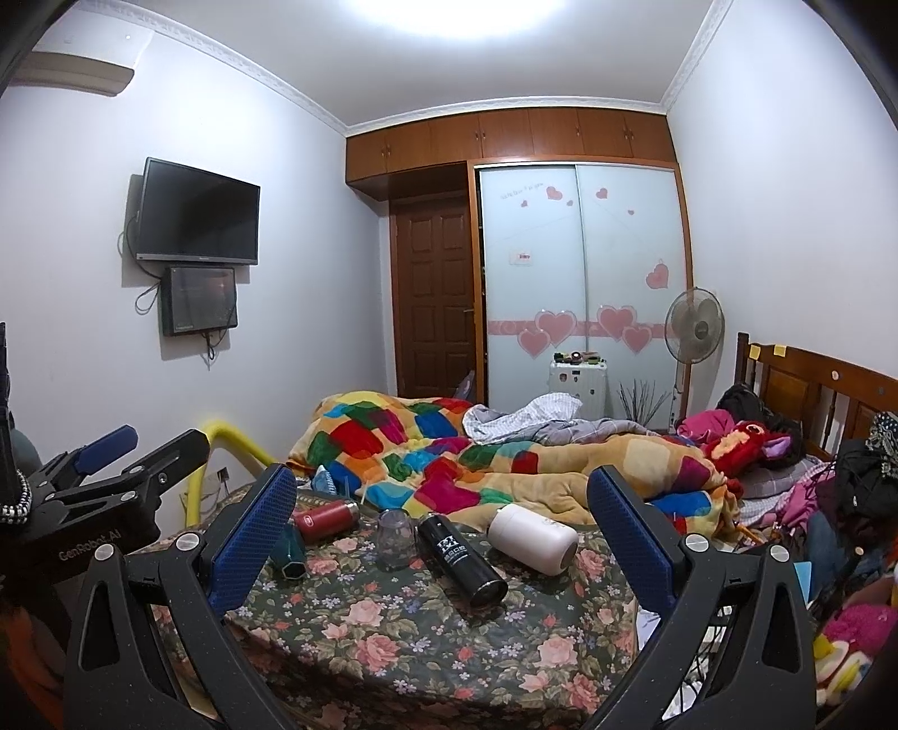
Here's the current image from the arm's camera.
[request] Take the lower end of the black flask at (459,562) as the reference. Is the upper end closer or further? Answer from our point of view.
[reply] further
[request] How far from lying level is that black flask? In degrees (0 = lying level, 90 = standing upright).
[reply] 3°
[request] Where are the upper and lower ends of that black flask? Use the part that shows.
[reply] (421,520) and (499,603)
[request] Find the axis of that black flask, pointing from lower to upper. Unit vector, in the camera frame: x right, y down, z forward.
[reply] x=-0.48, y=-0.12, z=0.87
